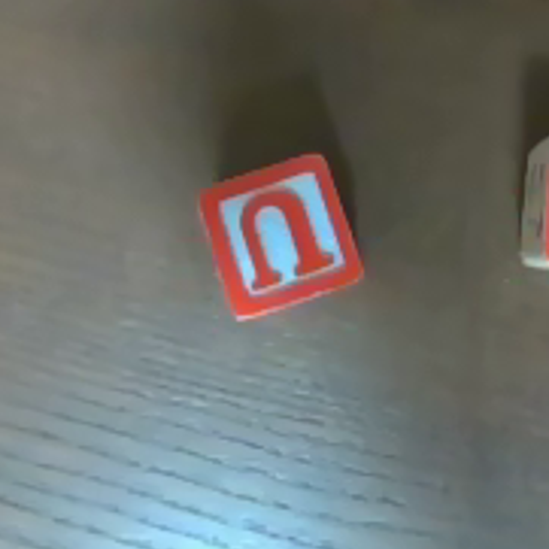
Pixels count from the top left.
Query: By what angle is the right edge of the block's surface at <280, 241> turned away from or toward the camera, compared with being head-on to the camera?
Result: Toward the camera by 2 deg
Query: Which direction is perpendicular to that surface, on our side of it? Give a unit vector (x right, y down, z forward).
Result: (-0.04, 0.02, -1.00)
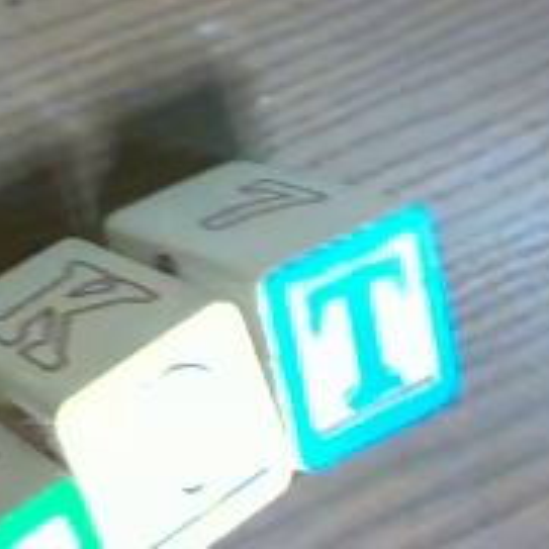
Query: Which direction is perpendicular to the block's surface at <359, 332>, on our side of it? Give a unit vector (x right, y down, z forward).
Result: (0.72, 0.26, -0.65)
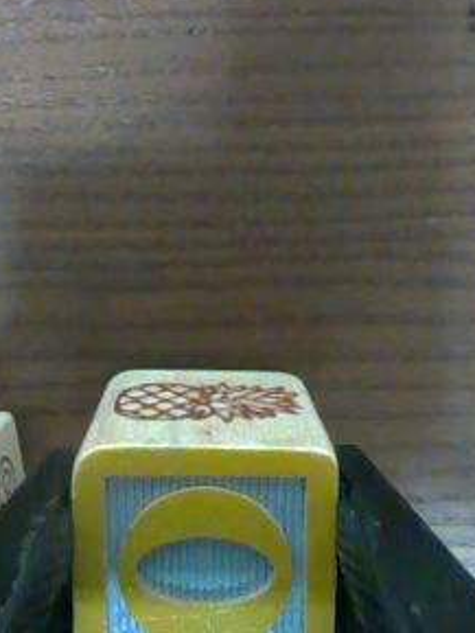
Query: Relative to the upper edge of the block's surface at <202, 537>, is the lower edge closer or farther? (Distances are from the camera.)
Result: Farther
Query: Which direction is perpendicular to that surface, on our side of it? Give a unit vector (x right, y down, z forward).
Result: (0.04, 0.21, -0.98)
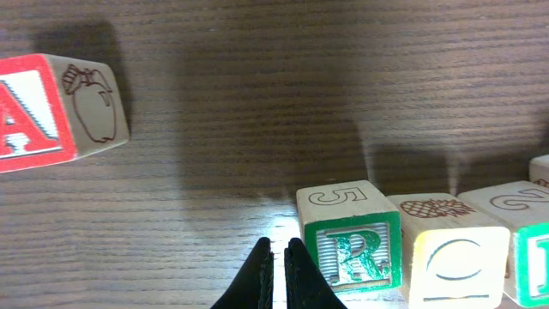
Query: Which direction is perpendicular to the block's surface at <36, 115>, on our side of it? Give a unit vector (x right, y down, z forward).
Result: (0.00, 0.21, -0.98)
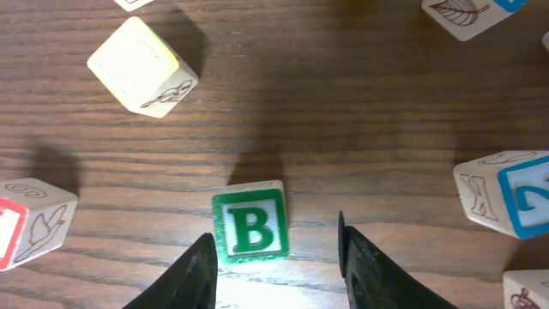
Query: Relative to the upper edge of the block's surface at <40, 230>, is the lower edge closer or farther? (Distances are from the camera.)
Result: Farther
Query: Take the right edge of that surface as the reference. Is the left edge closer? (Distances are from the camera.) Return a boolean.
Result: True
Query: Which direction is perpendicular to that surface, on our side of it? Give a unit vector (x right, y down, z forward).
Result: (0.94, 0.34, -0.01)
